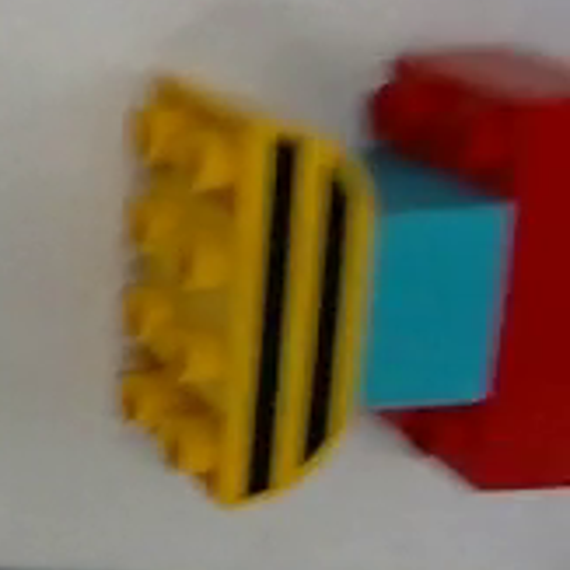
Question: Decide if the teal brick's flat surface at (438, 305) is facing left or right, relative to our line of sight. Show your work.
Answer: Normal (right, down, forward): x=0.45, y=0.35, z=-0.83
Result: right

